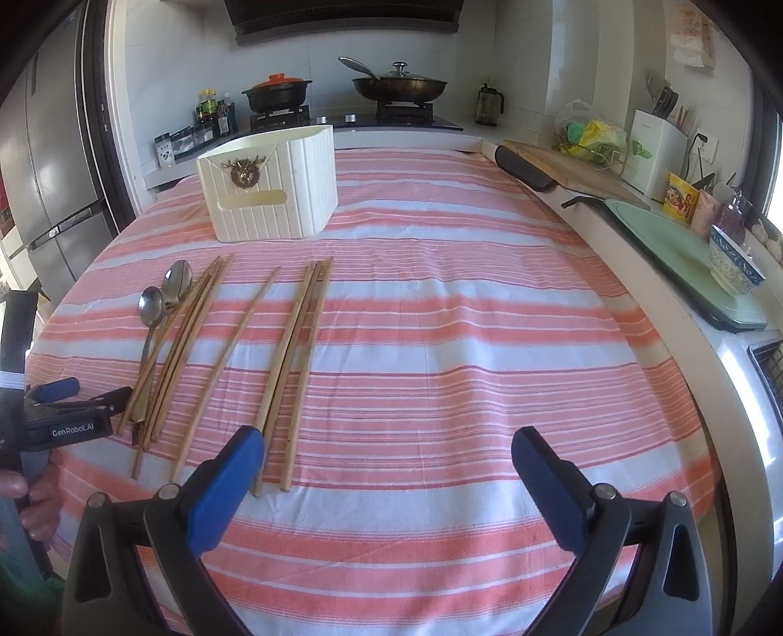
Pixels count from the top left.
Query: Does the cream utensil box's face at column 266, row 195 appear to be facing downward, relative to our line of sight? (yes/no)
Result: Yes.
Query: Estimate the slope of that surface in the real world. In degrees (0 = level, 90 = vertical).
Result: 90°.
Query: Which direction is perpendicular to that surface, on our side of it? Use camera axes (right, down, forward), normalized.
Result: [-0.07, 0.69, -0.72]
